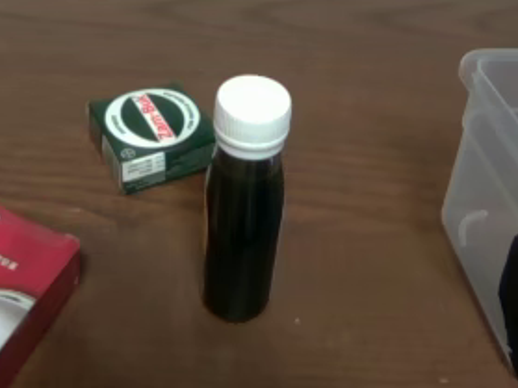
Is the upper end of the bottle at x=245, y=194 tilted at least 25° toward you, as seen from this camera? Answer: Yes.
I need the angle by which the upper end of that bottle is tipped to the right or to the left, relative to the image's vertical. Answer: 6° to the right.
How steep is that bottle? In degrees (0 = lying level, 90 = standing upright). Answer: 83°.
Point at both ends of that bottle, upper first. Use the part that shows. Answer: x=257, y=76 and x=232, y=321
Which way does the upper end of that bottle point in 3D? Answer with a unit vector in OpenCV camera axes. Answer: (0.10, -0.80, -0.60)
